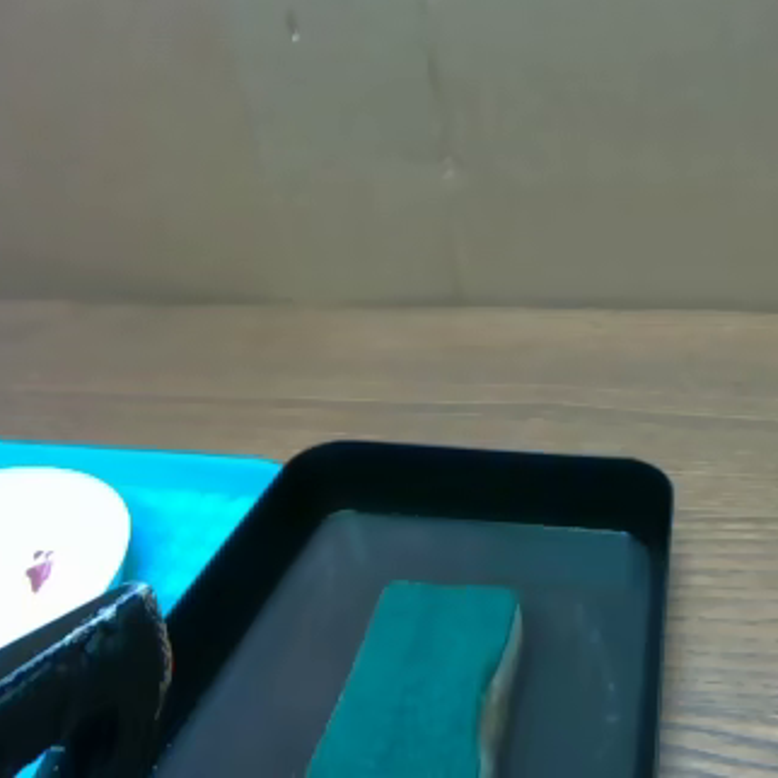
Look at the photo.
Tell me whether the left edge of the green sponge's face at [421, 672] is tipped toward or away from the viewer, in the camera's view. away from the viewer
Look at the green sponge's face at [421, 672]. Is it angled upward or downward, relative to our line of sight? upward
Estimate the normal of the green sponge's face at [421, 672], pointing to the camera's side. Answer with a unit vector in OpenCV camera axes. x=-0.13, y=-0.87, z=-0.48
